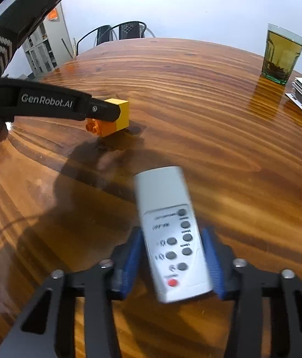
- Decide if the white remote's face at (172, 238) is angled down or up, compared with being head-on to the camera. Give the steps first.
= Normal (right, down, forward): [-0.12, -0.52, -0.84]
Result: Up
